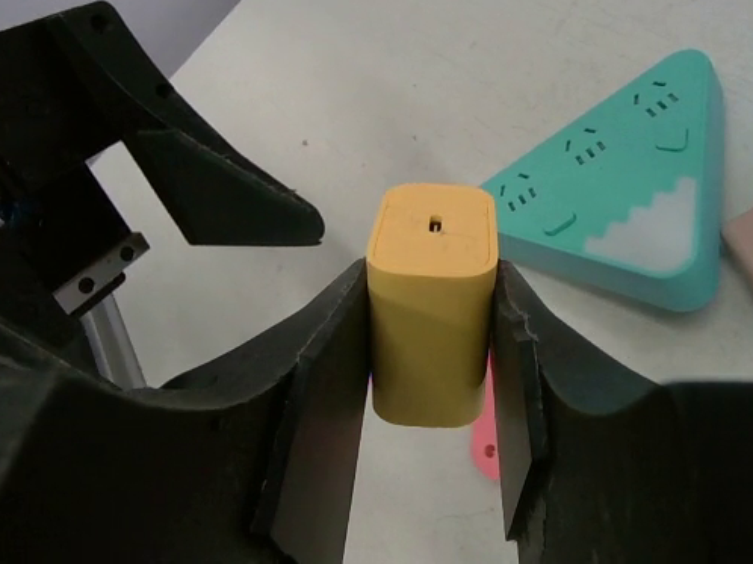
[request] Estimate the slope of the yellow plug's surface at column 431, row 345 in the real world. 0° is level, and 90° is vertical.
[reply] 62°.
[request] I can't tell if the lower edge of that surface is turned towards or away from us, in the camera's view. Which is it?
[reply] Away from us.
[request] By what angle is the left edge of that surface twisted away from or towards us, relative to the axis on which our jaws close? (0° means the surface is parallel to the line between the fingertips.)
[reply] Away from us by 1°.
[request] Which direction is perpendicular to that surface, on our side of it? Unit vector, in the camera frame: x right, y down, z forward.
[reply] [-0.13, 0.59, -0.79]
